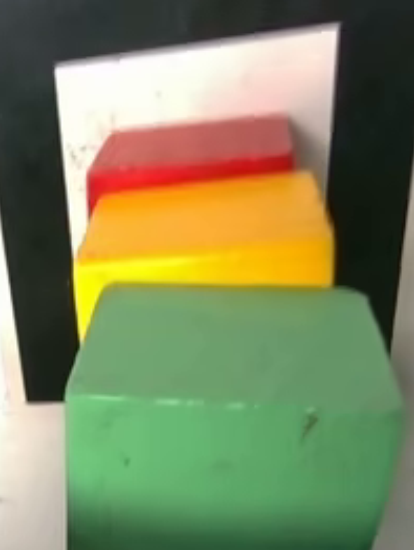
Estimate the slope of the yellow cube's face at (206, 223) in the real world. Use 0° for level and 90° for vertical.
87 degrees

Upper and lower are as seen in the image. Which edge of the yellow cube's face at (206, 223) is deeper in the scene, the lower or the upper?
Upper

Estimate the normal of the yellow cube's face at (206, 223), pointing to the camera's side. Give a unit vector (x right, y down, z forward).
[-0.07, -0.92, -0.38]

